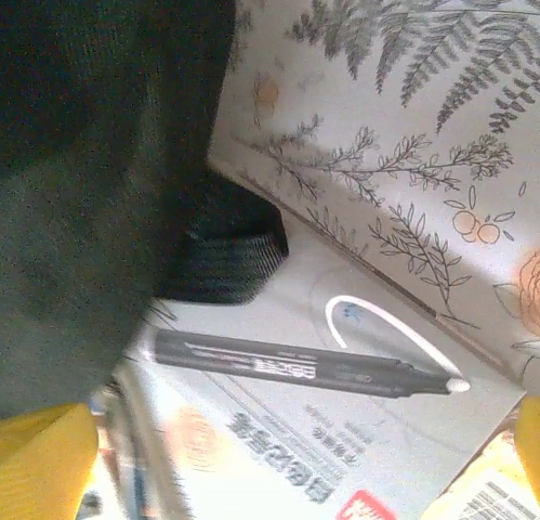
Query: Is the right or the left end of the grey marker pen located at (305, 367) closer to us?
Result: Right.
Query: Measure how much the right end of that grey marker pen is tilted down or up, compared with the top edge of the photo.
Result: Down by 8°.
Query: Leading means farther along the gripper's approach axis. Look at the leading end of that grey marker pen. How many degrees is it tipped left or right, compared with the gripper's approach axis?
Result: Left by 74°.
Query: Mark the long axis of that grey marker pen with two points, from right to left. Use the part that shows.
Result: (469, 390) and (147, 344)
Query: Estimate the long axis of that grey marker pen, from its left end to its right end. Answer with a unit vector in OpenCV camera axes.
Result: (0.94, 0.07, -0.32)
